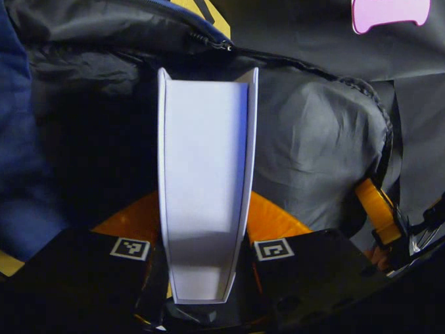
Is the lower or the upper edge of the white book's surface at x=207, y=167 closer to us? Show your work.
Normal (right, down, forward): [0.13, 0.31, -0.94]
Result: upper
